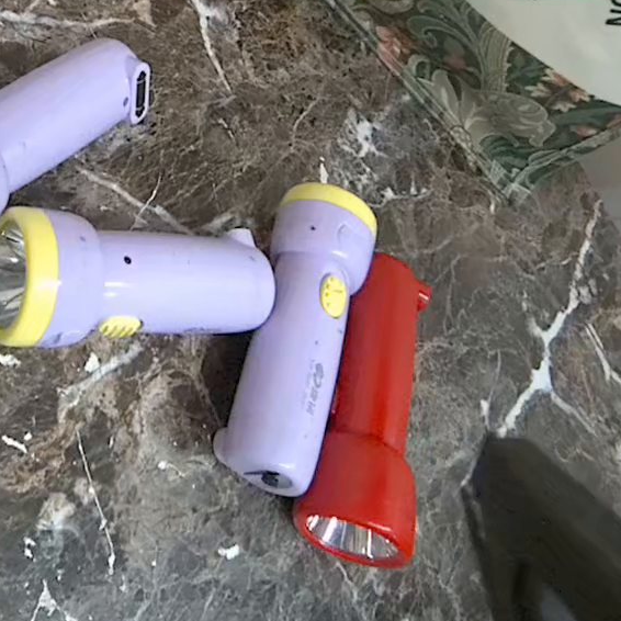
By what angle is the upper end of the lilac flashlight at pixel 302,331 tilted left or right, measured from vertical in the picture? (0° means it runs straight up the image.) 14 degrees right.
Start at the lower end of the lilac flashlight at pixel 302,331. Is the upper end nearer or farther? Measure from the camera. Farther.
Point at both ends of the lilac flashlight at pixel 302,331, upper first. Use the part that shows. 338,187 and 263,488
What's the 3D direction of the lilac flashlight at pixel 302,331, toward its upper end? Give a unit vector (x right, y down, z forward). x=0.26, y=-0.87, z=0.42
